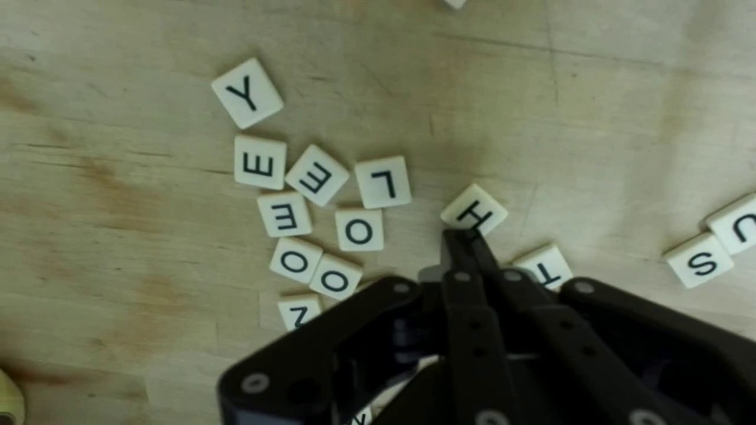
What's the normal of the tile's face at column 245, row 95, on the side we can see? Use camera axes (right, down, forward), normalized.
x=-0.05, y=0.47, z=-0.88
